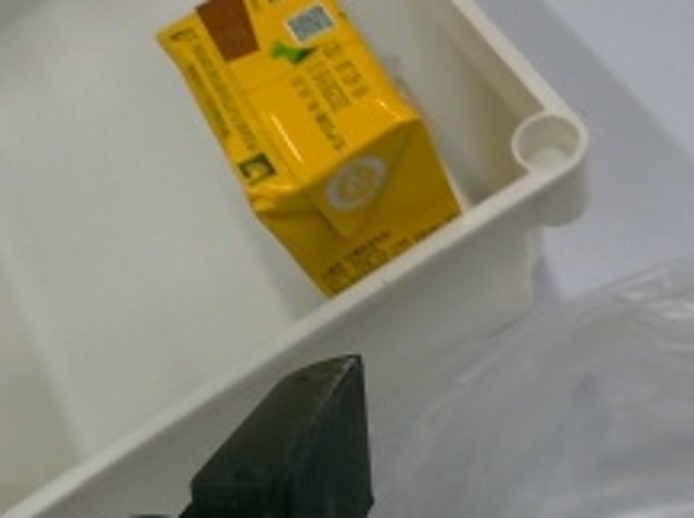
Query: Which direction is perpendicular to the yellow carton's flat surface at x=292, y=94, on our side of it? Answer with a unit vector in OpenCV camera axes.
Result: x=-0.36, y=-0.45, z=-0.82
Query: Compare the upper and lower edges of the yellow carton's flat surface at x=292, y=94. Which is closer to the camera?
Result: the lower edge
